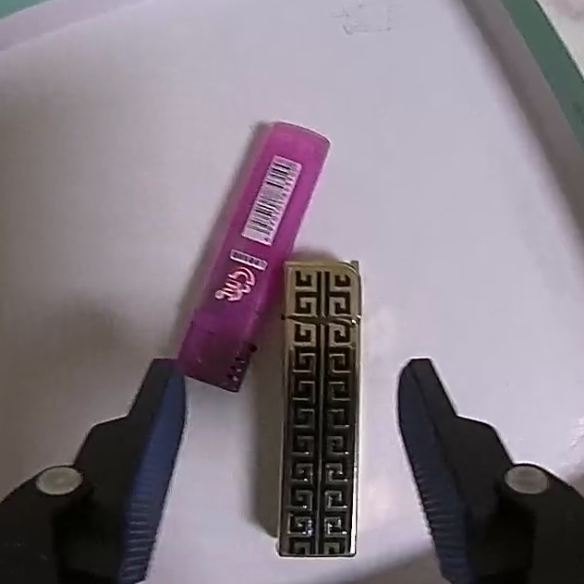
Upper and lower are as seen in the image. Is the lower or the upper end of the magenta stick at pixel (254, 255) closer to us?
The lower end.
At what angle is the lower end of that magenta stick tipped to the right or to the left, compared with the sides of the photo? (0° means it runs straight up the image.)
To the left by 21°.
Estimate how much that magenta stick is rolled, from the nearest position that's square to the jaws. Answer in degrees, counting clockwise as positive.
22
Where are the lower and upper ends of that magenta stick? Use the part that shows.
(206, 382) and (303, 128)
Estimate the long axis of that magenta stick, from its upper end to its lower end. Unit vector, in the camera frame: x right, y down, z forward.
(-0.33, 0.93, -0.17)
